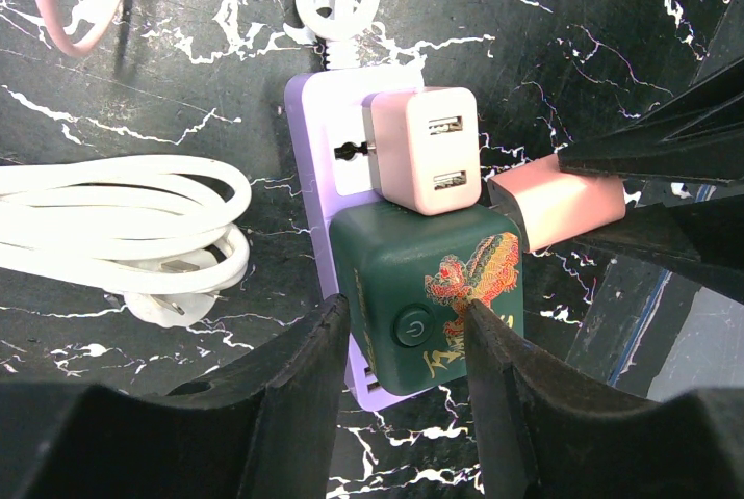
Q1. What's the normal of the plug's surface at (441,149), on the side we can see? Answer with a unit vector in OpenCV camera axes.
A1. (0.33, 0.27, -0.90)

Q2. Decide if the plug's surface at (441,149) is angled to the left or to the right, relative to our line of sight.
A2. Right.

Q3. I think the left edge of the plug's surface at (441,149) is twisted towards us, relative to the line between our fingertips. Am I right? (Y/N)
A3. Y

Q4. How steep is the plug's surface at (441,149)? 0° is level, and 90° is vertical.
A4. 2°.

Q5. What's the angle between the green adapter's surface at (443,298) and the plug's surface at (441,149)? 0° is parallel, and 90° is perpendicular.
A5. 3°.

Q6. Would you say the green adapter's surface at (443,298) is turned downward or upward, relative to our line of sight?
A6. Down.

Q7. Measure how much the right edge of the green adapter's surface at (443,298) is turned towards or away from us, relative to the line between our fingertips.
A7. 21° away.

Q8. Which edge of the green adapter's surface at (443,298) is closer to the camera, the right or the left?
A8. Left.

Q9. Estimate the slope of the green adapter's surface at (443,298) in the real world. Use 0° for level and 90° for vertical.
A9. 5°.

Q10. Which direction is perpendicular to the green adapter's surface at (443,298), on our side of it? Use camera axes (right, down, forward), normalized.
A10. (0.28, 0.27, -0.92)

